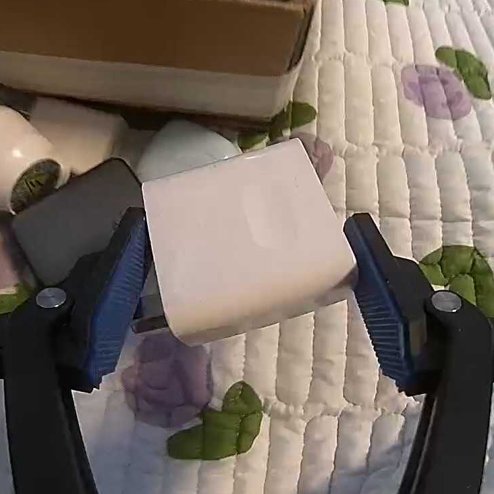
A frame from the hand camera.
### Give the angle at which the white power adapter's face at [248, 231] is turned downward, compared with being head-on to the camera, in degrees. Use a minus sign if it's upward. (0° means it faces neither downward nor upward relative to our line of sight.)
-27

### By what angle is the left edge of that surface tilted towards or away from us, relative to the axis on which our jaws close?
4 degrees away

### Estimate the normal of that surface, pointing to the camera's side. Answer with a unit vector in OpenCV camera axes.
[-0.07, -0.42, -0.90]

